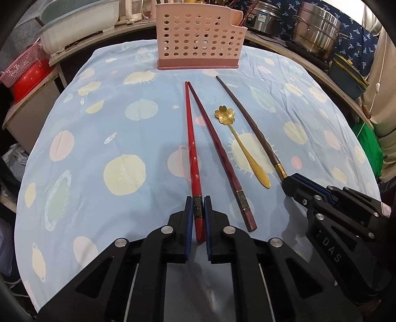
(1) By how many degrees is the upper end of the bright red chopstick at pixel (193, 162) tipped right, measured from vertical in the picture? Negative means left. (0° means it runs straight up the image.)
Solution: -6
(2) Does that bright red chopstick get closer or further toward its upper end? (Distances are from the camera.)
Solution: Further.
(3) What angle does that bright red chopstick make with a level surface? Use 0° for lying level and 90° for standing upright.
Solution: 2 degrees.
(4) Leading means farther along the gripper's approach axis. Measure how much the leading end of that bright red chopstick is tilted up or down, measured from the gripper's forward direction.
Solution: Up by 41 degrees.
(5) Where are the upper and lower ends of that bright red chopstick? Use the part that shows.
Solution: (186, 82) and (202, 243)
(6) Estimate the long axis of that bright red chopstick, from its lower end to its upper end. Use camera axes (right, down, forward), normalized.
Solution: [-0.10, -0.83, 0.55]
